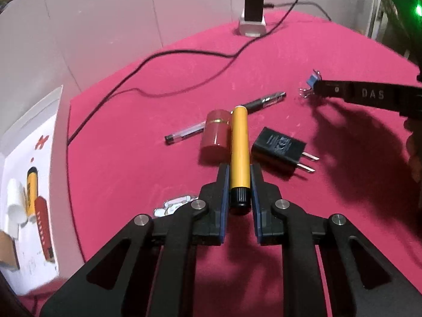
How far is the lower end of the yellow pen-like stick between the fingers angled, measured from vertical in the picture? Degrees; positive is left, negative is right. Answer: 0
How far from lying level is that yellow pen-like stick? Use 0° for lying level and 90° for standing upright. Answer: 1°.
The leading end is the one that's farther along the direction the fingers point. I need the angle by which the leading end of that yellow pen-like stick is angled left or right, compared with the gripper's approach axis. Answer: 0°.
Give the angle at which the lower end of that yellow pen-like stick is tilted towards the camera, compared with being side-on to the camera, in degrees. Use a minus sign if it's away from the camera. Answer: 33
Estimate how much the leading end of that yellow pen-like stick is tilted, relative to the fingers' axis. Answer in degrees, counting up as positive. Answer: 33
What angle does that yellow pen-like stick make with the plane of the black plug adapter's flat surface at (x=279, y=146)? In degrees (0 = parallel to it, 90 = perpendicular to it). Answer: 0°.
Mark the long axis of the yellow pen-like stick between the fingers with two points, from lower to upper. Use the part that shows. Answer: (x=240, y=214) and (x=239, y=106)
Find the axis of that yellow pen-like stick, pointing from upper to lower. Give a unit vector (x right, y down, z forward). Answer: [-0.08, 0.86, -0.51]
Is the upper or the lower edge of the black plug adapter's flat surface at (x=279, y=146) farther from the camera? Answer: Upper.
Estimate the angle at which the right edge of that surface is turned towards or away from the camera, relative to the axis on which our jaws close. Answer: Towards by 3°.
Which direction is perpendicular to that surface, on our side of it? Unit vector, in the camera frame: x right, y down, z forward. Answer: [-0.15, -0.52, -0.84]
